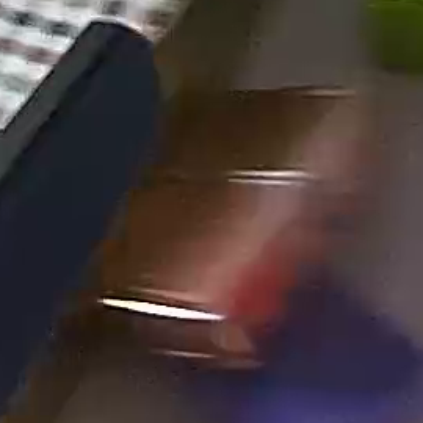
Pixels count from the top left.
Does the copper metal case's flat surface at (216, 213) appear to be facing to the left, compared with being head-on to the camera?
Yes

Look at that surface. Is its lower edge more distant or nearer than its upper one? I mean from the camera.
Nearer

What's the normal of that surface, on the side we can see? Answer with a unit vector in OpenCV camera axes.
x=-0.36, y=-0.69, z=-0.62

